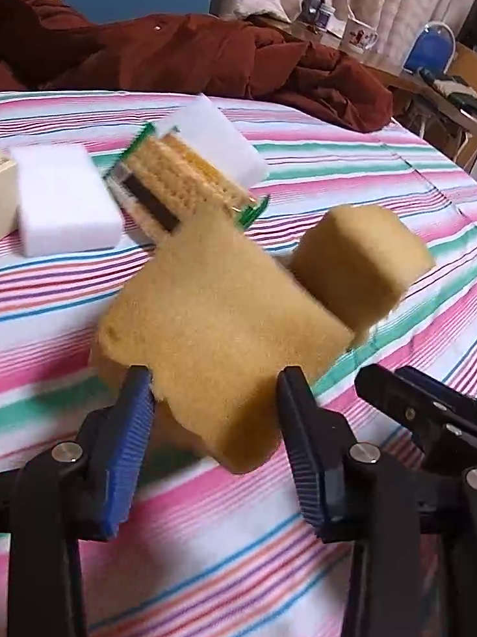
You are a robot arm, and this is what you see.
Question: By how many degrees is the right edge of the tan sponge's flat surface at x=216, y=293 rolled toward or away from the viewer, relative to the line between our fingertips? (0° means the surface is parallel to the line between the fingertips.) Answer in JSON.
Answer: {"direction": "away", "degrees": 8}

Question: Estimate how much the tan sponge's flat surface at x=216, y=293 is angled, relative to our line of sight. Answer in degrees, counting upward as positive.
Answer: 29

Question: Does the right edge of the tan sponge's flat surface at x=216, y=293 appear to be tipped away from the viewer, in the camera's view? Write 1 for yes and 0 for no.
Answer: 1

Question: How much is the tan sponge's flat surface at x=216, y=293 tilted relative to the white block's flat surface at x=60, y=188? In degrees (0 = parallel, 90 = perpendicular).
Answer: 16 deg

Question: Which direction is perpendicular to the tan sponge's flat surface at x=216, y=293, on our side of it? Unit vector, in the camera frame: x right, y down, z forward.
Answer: x=0.20, y=-0.42, z=-0.88

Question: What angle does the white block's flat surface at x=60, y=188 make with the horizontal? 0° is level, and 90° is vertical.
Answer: 2 deg

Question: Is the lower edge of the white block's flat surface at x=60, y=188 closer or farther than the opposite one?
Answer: closer

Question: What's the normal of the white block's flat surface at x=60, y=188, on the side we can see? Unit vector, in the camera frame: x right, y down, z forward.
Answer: x=0.36, y=-0.60, z=-0.72

